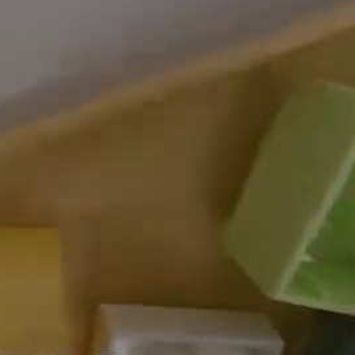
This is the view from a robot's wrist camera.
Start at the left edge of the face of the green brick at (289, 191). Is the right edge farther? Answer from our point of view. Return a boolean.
false

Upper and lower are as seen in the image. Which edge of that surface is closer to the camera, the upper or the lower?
the lower edge

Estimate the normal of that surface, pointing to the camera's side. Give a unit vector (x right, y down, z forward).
[-0.86, -0.24, -0.45]

